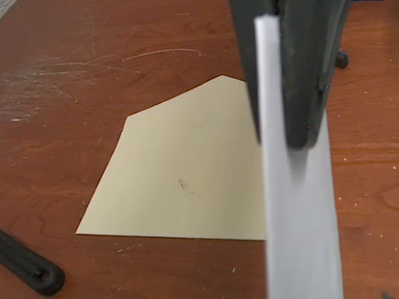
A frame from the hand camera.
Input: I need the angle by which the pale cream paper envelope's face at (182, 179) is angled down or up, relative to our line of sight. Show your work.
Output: Normal (right, down, forward): x=-0.40, y=-0.57, z=-0.72
Result: 35 deg up.
